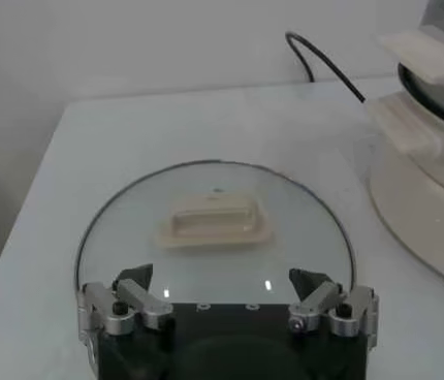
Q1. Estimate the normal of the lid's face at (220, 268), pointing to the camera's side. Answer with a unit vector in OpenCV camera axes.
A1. [0.00, -0.72, -0.70]

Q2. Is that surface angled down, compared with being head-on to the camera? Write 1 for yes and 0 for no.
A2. 0

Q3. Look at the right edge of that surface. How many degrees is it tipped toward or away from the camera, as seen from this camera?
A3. 0 degrees.

